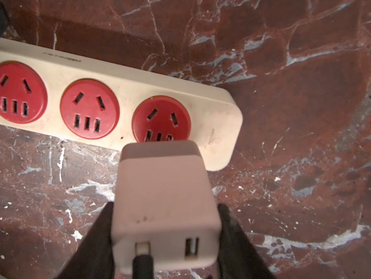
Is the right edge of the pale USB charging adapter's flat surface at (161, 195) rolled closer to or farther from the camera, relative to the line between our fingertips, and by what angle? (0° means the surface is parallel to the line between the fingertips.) 1° closer to the camera
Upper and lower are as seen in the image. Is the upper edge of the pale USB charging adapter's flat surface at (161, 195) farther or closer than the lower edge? Farther
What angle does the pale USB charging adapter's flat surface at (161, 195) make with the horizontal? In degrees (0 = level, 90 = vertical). 80°
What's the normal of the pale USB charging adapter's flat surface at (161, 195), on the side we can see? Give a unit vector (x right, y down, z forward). x=0.04, y=-0.78, z=-0.63
